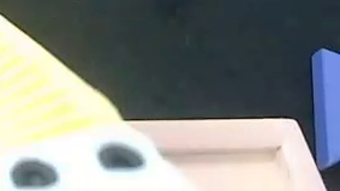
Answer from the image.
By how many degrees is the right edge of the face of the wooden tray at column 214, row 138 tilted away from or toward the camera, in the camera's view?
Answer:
27° away from the camera
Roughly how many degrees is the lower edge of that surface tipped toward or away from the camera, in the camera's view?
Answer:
9° toward the camera
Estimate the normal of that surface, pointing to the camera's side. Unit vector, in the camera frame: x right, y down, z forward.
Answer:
(0.40, -0.19, -0.90)
